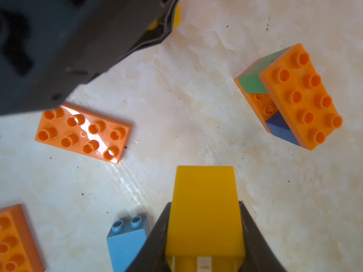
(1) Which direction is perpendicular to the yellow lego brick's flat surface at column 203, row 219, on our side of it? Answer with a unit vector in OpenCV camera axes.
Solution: [-0.06, -0.61, -0.79]
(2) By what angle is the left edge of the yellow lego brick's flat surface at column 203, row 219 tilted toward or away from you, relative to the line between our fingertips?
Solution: 2° toward
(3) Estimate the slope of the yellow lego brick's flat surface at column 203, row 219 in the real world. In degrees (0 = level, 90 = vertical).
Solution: 51°
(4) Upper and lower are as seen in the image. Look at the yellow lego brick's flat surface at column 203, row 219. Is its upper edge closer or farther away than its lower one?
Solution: Farther away
